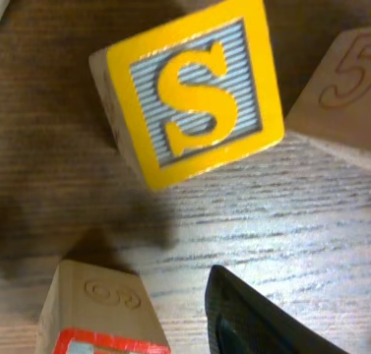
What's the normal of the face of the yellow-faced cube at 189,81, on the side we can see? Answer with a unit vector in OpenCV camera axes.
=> [0.35, 0.30, -0.89]
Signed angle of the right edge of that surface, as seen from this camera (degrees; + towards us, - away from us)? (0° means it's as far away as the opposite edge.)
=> -21
